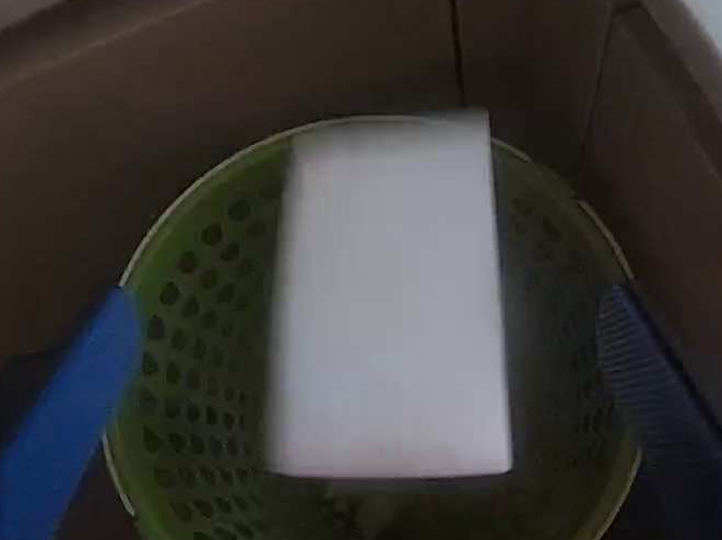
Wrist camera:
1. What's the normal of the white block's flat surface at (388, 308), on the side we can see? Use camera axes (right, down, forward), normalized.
[-0.16, -0.26, -0.95]
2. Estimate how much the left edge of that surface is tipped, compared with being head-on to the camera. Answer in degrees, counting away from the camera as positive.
7
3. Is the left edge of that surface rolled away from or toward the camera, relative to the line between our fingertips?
Away
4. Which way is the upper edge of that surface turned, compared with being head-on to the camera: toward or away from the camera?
Away
